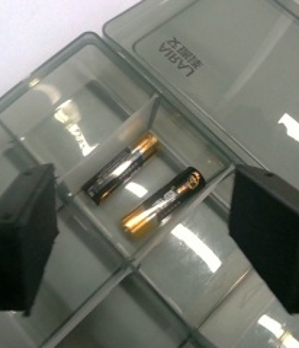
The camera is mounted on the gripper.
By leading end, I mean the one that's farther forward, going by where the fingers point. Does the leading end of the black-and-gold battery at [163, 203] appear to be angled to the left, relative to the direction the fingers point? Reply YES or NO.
NO
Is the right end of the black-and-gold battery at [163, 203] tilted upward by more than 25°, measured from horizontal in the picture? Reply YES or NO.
YES
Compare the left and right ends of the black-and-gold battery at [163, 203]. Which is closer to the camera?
Left
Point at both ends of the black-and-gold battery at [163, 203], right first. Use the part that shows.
[199, 173] and [126, 233]
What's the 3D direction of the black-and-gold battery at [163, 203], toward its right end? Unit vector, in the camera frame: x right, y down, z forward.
[0.76, -0.62, 0.17]
